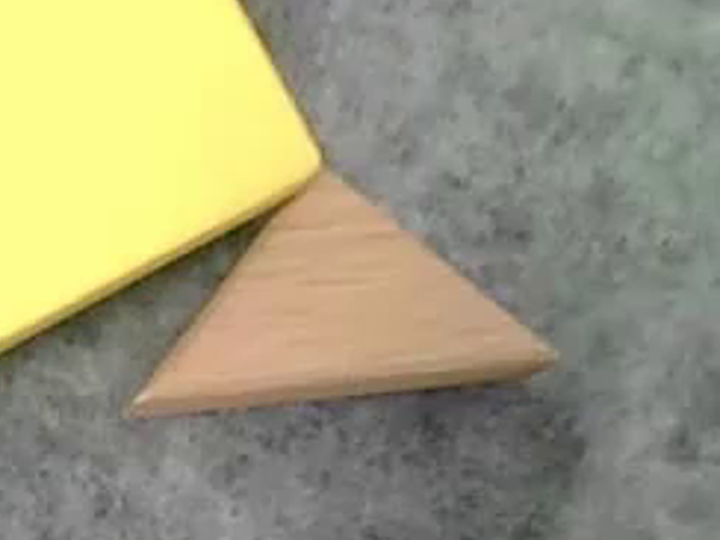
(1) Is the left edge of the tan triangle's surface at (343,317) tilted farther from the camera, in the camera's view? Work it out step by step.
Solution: Normal (right, down, forward): (0.41, -0.32, -0.85)
Result: No.
